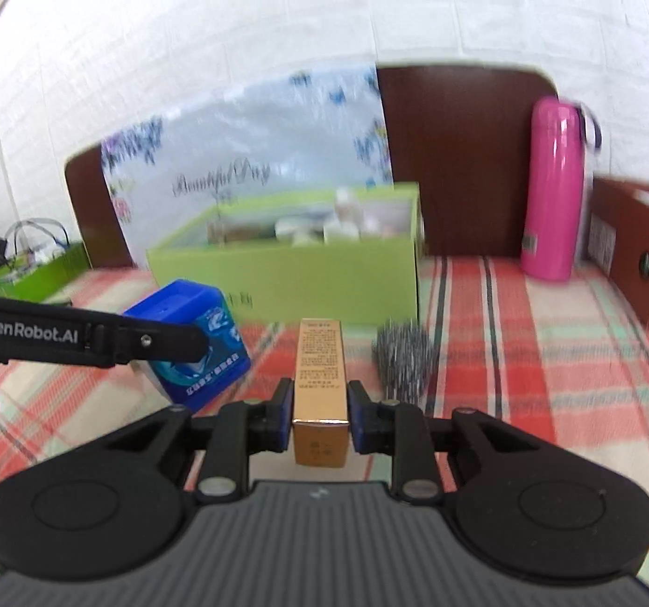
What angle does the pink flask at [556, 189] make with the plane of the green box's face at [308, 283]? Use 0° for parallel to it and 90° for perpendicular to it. 13°
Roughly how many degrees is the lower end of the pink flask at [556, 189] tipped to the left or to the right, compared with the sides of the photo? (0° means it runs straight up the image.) 6° left
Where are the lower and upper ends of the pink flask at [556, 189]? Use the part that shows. [541, 279] and [561, 98]
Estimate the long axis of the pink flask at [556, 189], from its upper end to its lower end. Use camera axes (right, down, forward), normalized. (-0.03, 0.92, 0.40)
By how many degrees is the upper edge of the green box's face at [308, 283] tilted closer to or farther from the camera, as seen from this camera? 34° closer
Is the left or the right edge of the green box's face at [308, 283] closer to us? Right
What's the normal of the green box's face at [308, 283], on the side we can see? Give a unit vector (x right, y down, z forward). (-0.26, 0.58, -0.77)
